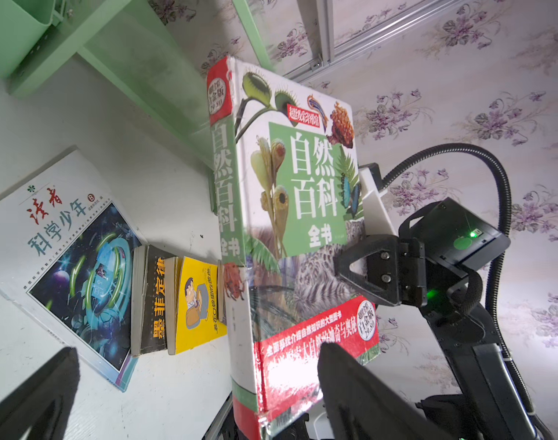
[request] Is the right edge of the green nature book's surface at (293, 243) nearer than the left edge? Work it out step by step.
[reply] Normal (right, down, forward): [0.78, -0.09, -0.62]
Result: No
